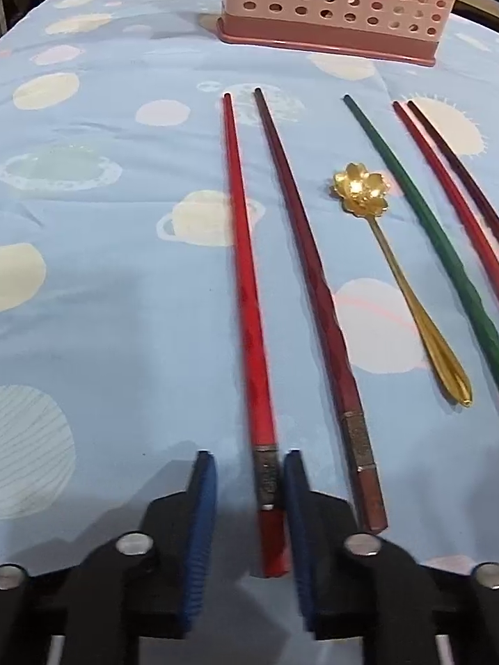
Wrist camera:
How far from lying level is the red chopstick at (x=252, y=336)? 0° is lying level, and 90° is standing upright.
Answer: 0°.
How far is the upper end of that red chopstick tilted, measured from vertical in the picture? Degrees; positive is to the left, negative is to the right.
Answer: 6
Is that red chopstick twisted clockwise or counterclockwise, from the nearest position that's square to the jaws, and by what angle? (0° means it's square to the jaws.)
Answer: 7° counterclockwise.
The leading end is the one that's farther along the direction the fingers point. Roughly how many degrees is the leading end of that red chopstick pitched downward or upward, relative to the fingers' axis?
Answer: 49° upward.
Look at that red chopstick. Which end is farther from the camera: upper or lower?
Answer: The upper end.
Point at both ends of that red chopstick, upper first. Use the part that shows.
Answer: (x=226, y=95) and (x=276, y=577)
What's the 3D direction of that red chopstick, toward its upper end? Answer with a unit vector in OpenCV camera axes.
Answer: [-0.09, -0.88, 0.47]
